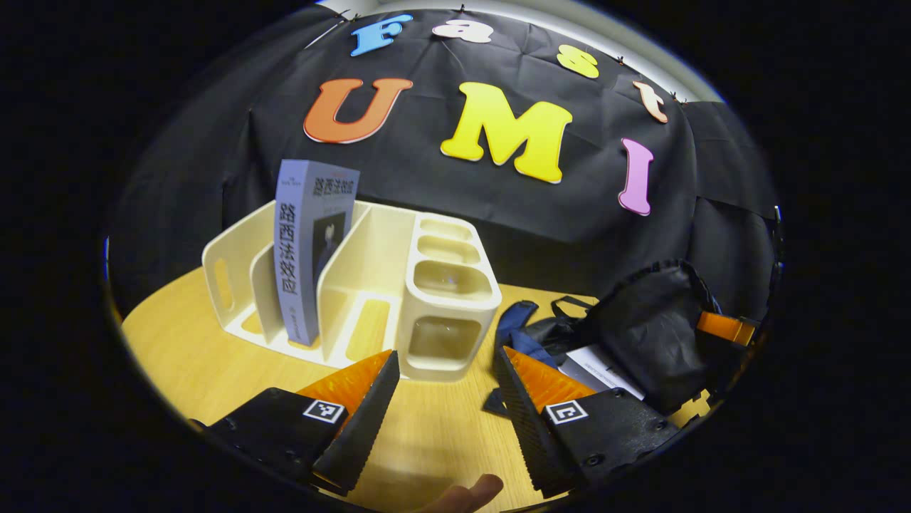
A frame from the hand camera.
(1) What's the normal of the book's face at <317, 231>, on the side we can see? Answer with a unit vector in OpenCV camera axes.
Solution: x=0.97, y=0.16, z=0.17
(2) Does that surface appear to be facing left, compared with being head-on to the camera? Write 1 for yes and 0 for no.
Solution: 0
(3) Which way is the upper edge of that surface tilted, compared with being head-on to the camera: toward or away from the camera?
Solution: toward the camera
